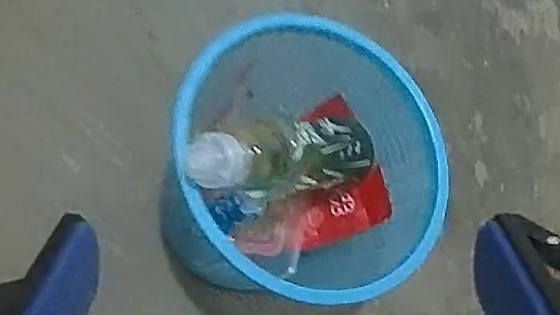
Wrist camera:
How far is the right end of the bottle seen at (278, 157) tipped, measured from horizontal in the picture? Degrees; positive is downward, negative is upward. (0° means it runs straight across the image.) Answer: -4
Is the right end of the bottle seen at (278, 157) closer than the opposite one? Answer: no
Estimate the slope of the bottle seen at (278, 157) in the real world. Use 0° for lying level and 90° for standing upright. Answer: 19°
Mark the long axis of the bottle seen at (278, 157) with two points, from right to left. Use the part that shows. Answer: (374, 150) and (182, 162)
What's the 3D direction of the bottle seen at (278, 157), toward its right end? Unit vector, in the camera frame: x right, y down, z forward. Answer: [0.69, -0.04, 0.72]
